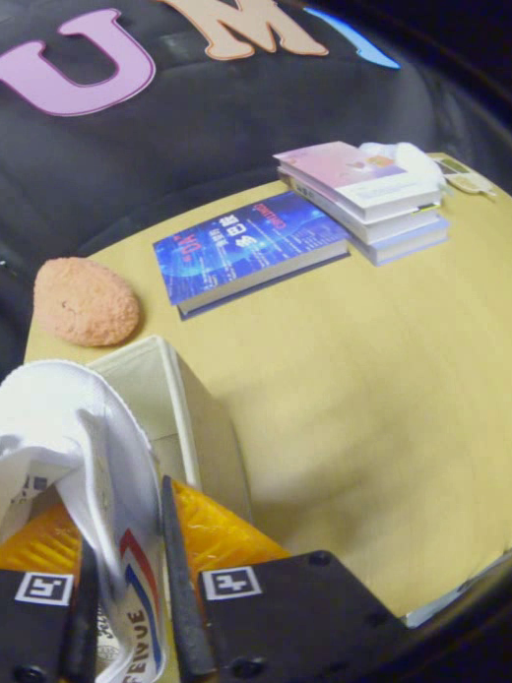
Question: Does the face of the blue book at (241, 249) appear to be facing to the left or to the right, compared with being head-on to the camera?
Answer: To the left

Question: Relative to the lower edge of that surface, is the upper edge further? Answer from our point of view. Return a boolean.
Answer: True

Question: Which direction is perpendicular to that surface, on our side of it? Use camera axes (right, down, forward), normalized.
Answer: (-0.18, -0.53, -0.83)

